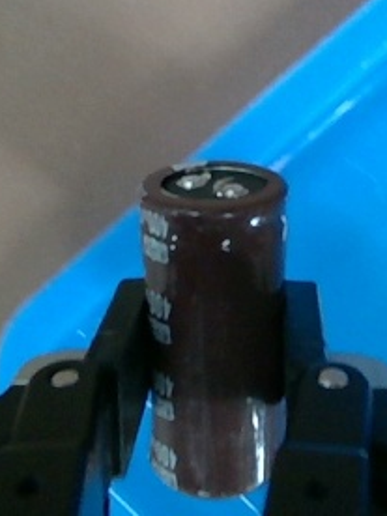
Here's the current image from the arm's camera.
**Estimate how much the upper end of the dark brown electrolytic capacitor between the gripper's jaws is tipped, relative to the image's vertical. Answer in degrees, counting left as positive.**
-1

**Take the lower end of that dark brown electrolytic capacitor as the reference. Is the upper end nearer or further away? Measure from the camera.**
Nearer.

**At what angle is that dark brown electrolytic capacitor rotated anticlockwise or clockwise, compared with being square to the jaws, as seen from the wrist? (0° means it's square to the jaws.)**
Clockwise by 3 deg.

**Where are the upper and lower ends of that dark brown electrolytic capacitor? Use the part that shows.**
<218, 163> and <212, 496>

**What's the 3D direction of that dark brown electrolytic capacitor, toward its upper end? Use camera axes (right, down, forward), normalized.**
(0.00, -0.91, -0.41)

